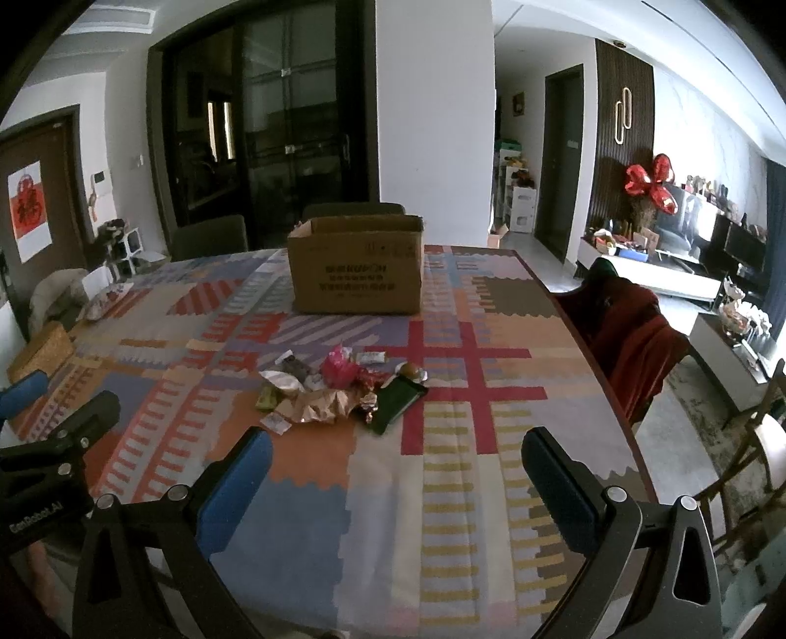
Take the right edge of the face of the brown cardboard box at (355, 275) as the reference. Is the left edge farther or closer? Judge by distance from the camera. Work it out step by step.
Normal (right, down, forward): (-0.07, 0.53, -0.85)
Result: Farther

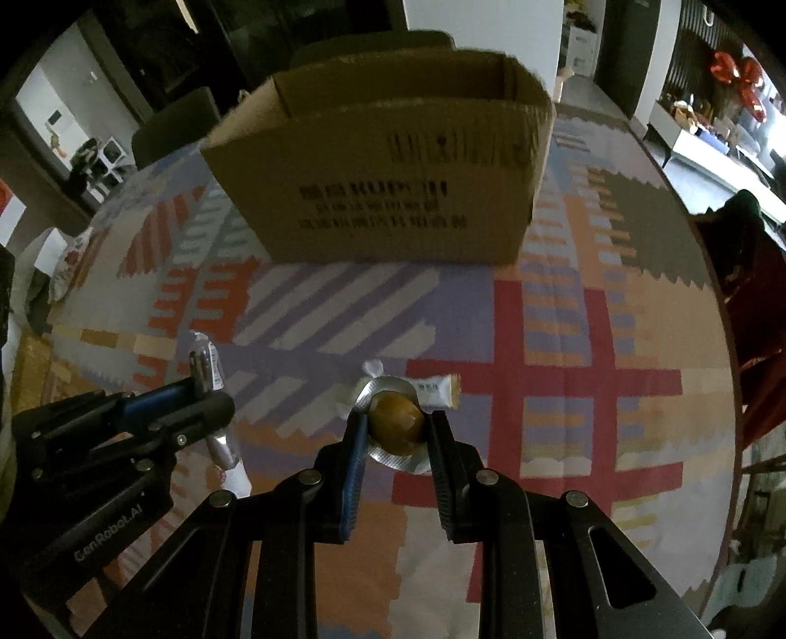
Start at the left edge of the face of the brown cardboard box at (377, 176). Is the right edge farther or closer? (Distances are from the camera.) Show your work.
Normal (right, down, forward): (-0.12, 0.91, -0.40)
Result: Closer

